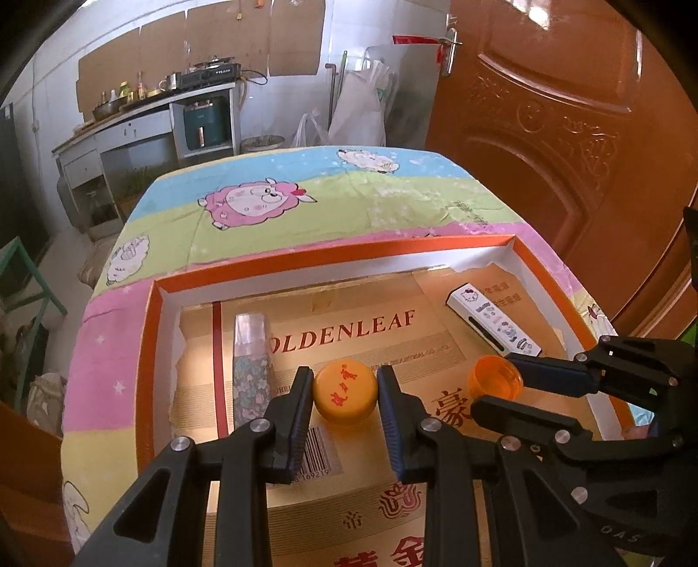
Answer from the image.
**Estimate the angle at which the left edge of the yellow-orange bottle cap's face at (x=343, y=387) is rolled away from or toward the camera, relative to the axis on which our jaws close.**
away from the camera by 1 degree

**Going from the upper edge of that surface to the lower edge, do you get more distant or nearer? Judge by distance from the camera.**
nearer

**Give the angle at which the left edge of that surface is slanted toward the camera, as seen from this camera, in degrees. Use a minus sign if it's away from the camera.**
-1

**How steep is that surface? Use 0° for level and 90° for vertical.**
4 degrees

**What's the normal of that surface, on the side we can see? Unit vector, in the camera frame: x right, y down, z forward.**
(0.00, -0.72, -0.70)

